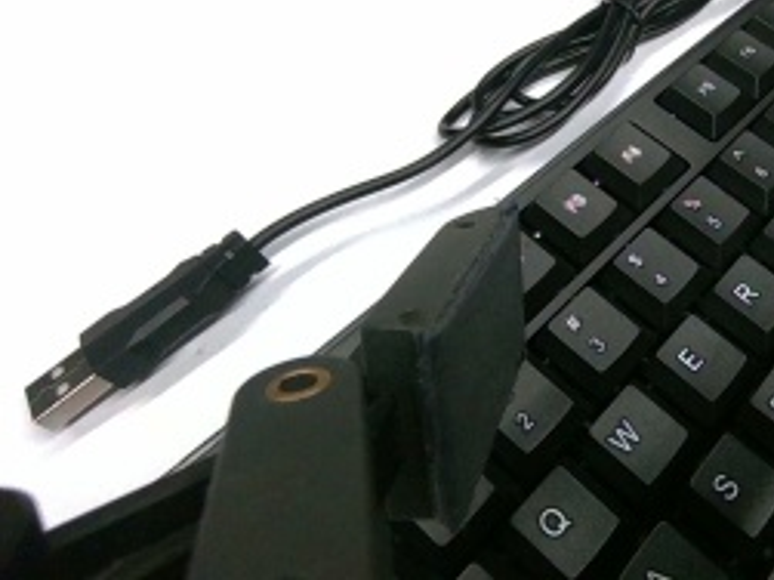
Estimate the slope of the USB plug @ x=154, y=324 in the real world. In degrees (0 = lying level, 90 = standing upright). 6 deg
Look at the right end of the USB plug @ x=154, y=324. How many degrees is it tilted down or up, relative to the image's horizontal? Up by 39 deg
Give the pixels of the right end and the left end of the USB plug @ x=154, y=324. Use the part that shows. x=251, y=245 and x=33, y=420
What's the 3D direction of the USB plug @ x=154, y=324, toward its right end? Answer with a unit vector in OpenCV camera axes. x=0.71, y=-0.70, z=0.10
